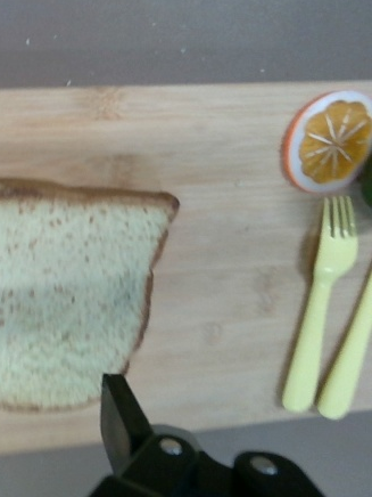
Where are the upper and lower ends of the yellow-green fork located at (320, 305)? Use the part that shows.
(348, 197) and (292, 412)
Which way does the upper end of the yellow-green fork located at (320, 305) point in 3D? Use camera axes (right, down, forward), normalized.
(0.11, -0.91, -0.41)
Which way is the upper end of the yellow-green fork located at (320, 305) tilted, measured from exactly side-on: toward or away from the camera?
toward
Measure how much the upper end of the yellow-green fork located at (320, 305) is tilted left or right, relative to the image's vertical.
right by 15°
